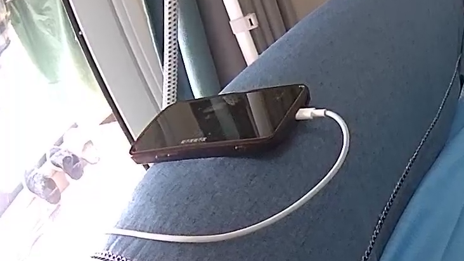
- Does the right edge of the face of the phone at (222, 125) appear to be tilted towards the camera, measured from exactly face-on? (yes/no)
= Yes
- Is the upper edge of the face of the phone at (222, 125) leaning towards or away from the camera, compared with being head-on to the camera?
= Away from the camera
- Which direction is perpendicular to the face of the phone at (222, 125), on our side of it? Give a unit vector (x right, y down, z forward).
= [-0.39, -0.80, -0.46]
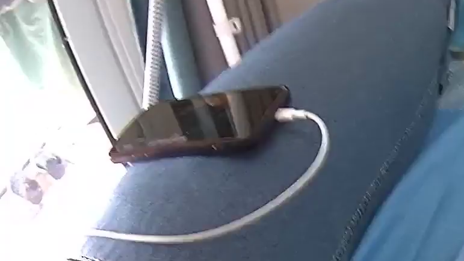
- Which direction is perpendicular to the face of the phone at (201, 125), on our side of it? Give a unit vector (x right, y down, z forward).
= [-0.34, -0.81, -0.48]
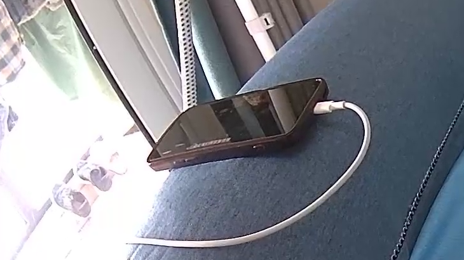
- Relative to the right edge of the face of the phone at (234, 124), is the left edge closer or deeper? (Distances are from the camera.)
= Deeper
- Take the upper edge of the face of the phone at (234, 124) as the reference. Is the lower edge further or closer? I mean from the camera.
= Closer
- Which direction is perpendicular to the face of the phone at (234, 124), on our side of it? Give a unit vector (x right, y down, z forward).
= [-0.48, -0.76, -0.43]
